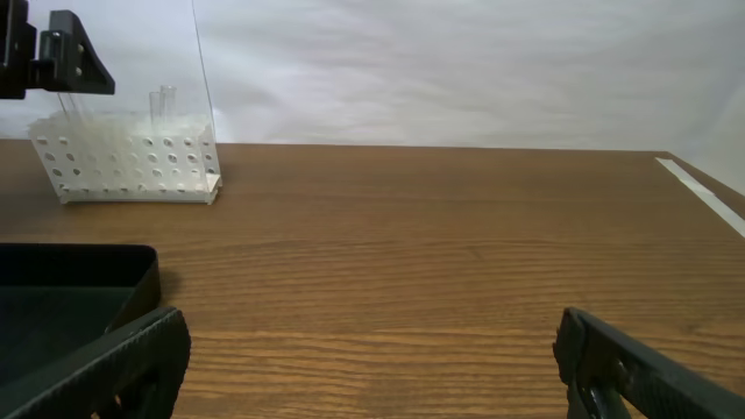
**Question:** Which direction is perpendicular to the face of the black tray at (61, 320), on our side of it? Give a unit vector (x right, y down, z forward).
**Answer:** [0.04, -0.84, -0.54]

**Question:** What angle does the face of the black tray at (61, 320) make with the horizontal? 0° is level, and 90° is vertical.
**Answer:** 1°

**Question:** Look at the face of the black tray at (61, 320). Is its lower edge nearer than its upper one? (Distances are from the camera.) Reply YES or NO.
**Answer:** YES

